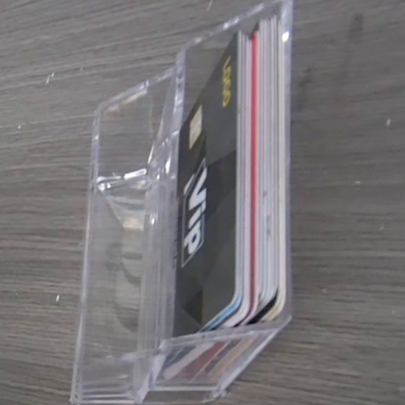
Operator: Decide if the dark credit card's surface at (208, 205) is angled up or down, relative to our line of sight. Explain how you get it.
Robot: Normal (right, down, forward): (-0.81, -0.29, -0.52)
Result: up
